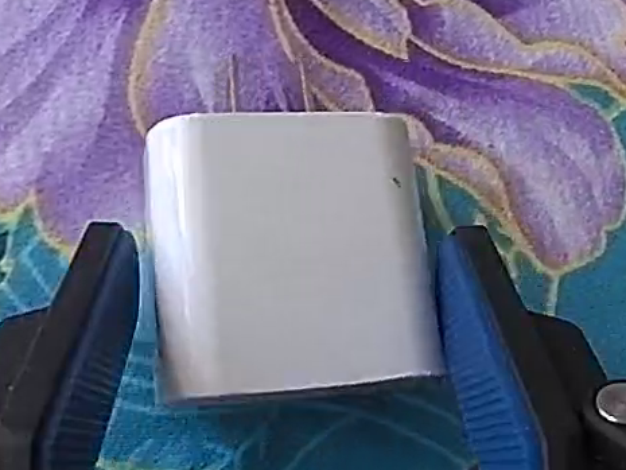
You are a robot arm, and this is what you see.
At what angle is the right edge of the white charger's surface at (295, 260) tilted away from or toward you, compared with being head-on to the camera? away from me by 11 degrees
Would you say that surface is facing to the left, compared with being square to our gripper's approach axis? no
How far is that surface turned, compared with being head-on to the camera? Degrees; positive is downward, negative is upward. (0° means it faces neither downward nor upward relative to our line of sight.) -13
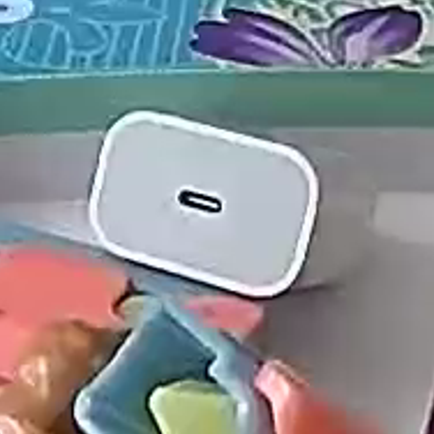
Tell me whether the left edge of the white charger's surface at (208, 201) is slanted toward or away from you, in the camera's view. away from me
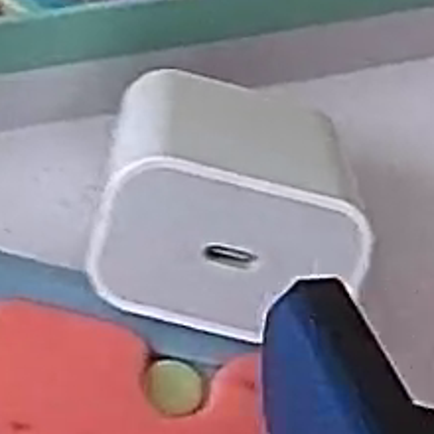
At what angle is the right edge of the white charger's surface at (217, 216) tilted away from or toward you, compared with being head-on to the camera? away from me by 2 degrees
